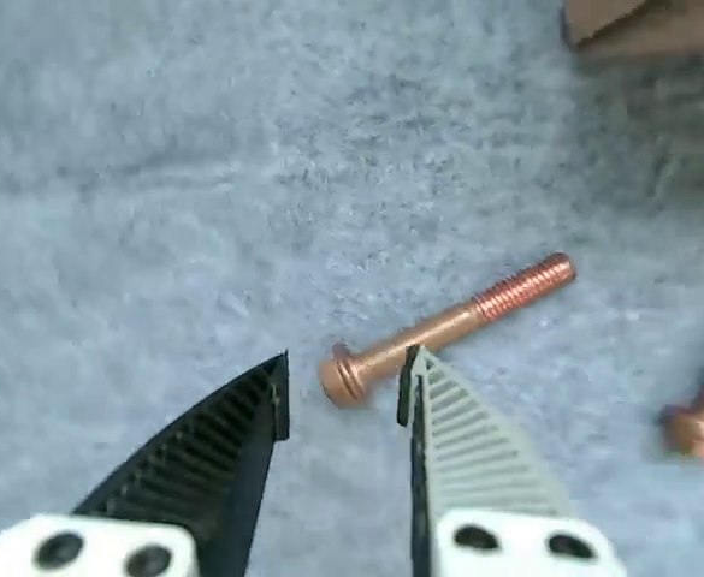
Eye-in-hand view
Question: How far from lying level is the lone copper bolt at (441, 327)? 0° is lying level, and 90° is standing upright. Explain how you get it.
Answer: Ends: right (572, 262); left (323, 387)
Axis, left to right (right, down, forward): [0.87, -0.47, -0.13]
Up: [-0.01, 0.31, -0.95]
Result: 1 deg

